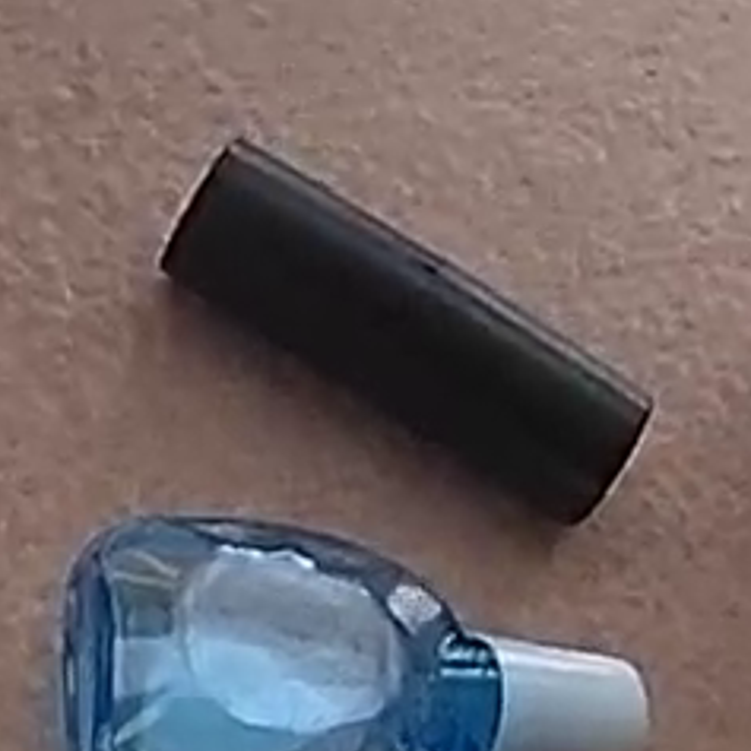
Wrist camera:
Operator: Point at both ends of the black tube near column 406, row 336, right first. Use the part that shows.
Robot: column 619, row 481 and column 188, row 195
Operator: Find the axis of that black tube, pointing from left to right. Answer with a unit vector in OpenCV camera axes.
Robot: [0.84, 0.55, 0.02]
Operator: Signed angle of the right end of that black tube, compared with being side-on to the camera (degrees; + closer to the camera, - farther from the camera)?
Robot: -1
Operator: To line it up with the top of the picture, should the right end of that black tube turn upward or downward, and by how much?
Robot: turn it up by 34 deg
